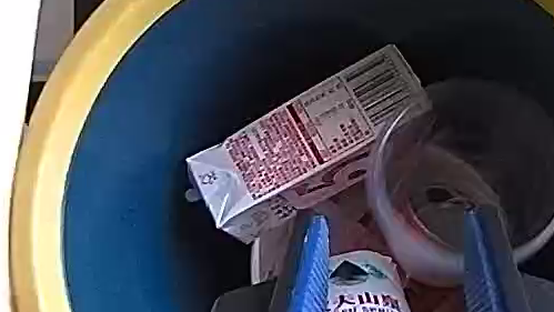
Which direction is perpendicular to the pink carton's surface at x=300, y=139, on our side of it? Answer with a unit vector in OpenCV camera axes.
(-0.18, -0.23, -0.96)
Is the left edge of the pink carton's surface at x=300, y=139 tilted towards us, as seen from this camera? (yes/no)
no
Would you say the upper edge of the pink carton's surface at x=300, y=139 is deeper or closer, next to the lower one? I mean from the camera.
deeper
